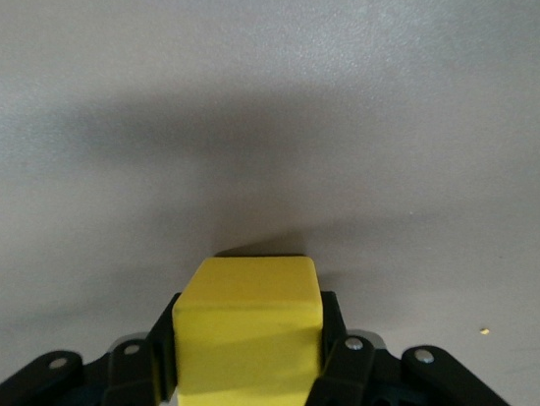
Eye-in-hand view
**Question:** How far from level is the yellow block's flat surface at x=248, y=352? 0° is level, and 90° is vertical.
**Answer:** 7°

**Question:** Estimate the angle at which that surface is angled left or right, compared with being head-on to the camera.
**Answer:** 7° left

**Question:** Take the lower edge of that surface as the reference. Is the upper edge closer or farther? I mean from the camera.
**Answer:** closer

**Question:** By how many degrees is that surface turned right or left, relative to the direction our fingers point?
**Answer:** 2° left

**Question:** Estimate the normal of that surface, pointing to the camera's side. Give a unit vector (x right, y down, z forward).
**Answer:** x=-0.05, y=0.18, z=-0.98

